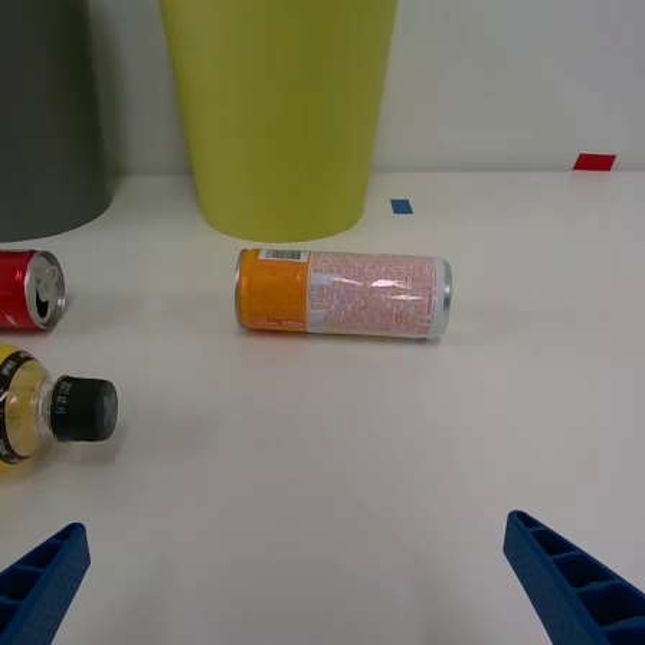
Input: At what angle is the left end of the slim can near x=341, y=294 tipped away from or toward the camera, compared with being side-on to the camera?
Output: away from the camera by 1 degree
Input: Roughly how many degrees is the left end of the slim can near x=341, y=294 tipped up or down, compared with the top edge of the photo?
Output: up by 4 degrees
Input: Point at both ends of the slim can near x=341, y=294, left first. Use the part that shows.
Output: x=235, y=288 and x=450, y=301
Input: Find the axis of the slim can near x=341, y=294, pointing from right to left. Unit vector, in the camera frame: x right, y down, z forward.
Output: (-1.00, -0.07, 0.04)
